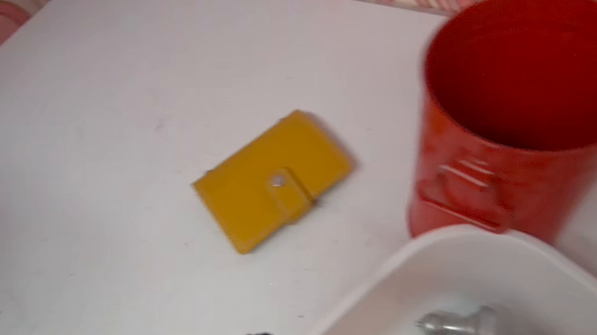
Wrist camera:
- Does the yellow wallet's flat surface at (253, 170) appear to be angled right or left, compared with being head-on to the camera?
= Left
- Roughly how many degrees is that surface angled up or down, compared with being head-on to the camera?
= Up by 37°
